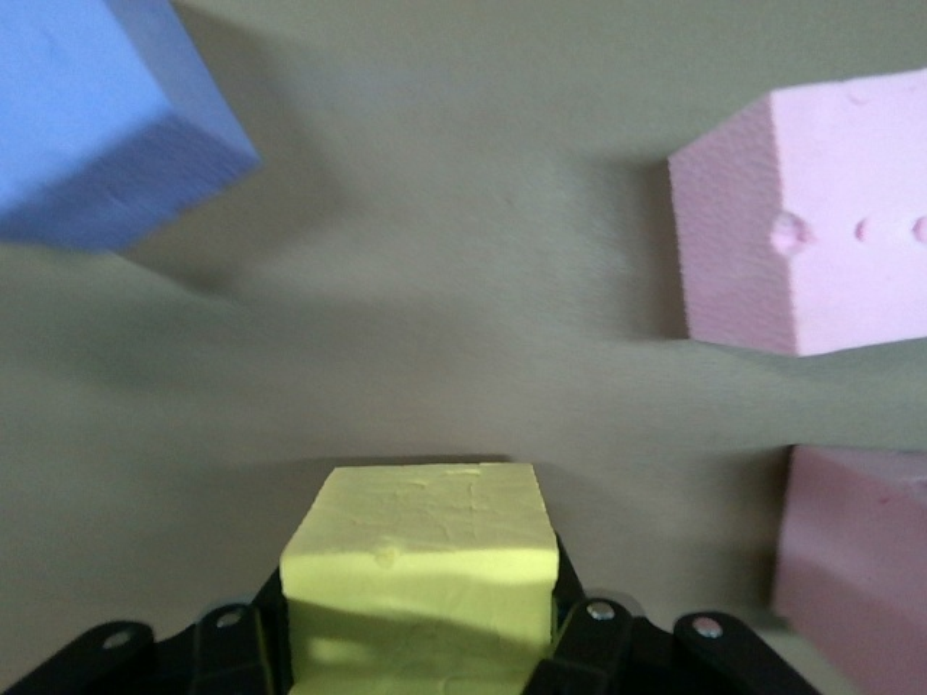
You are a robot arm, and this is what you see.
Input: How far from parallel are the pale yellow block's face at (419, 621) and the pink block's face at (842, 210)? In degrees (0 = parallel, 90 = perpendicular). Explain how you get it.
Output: Normal (right, down, forward): x=0.01, y=0.13, z=-0.99
Other normal: x=0.00, y=0.08, z=-1.00
Result: 3 deg
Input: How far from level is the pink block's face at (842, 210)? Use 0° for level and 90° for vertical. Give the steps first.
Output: Normal (right, down, forward): x=0.00, y=0.08, z=-1.00
Up: x=0.00, y=0.10, z=-1.00
Result: 1 deg
